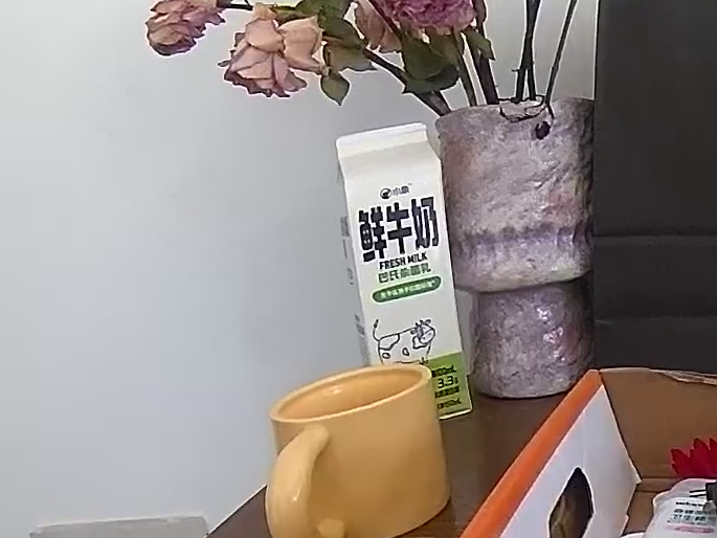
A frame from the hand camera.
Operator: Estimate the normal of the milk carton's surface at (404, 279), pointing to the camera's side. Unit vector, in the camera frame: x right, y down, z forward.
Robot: (0.12, 0.05, -0.99)
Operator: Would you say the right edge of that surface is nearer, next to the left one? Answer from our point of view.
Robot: no
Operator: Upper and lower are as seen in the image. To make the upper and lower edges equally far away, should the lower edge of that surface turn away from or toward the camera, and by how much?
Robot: turn it toward the camera by 4 deg
